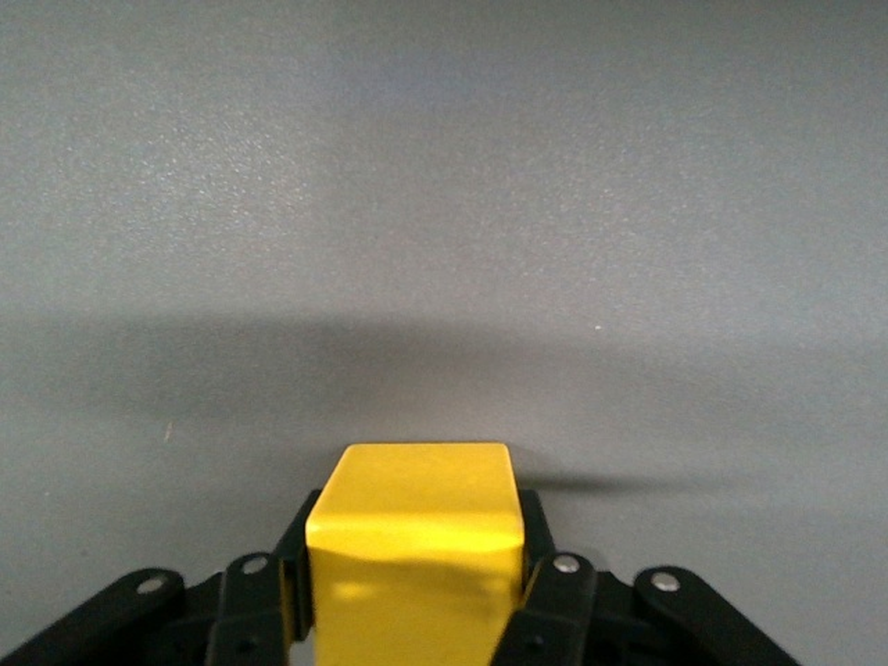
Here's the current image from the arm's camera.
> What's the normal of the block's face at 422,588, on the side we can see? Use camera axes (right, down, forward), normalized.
x=-0.02, y=0.13, z=-0.99
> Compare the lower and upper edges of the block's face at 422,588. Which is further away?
lower
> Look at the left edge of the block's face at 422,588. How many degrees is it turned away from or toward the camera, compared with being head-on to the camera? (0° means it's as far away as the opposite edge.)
4° away
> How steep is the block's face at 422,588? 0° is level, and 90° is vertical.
0°
